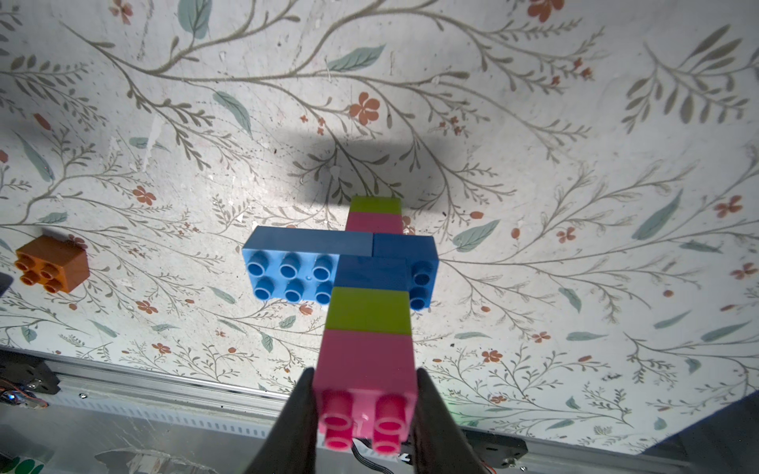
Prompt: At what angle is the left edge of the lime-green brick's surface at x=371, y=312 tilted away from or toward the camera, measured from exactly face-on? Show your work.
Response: Normal (right, down, forward): x=0.08, y=-0.80, z=-0.59
Result: 5 degrees toward

